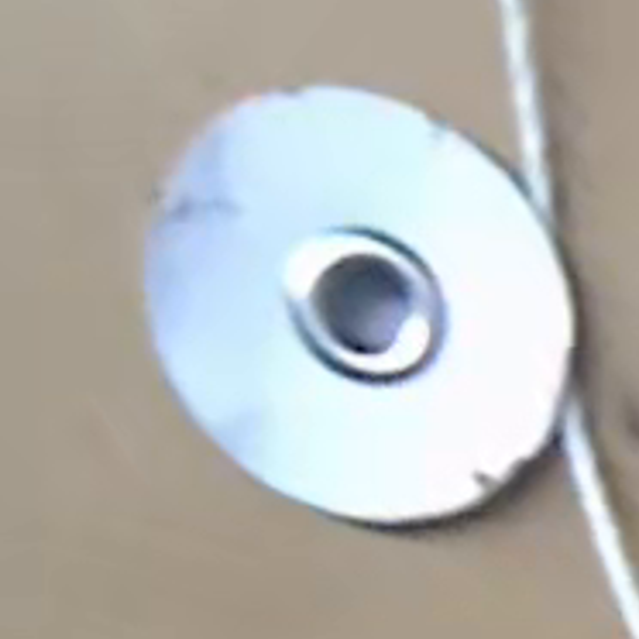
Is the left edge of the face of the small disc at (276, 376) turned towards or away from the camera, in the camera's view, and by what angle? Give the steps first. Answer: Normal (right, down, forward): x=-0.30, y=-0.07, z=-0.95
Result: 18° away
